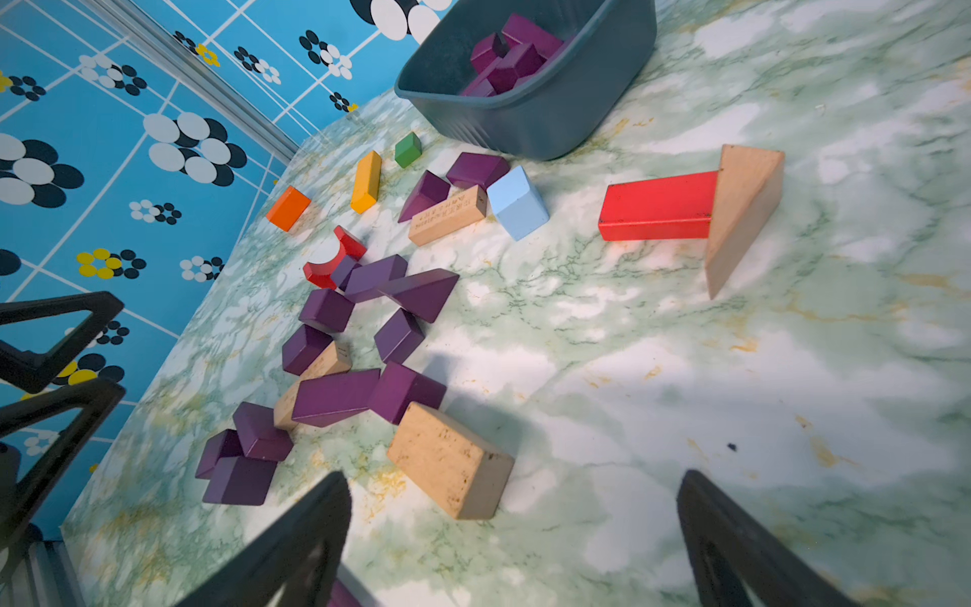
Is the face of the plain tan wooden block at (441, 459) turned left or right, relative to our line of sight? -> left
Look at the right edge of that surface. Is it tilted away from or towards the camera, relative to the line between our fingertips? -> towards the camera
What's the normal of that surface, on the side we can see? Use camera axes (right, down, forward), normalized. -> x=-0.53, y=-0.46, z=-0.71
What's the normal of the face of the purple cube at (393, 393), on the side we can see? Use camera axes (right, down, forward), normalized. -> x=-0.49, y=-0.45, z=-0.75
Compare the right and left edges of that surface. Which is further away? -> the left edge
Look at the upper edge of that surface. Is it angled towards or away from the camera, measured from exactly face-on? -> away from the camera
